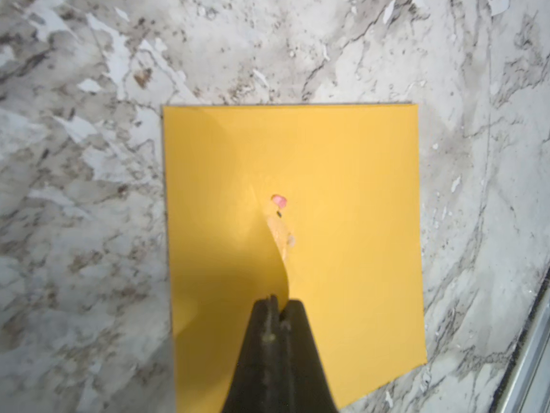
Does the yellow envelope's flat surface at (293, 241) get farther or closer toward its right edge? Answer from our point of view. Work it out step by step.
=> Normal (right, down, forward): x=0.49, y=0.20, z=-0.85
Result: Farther
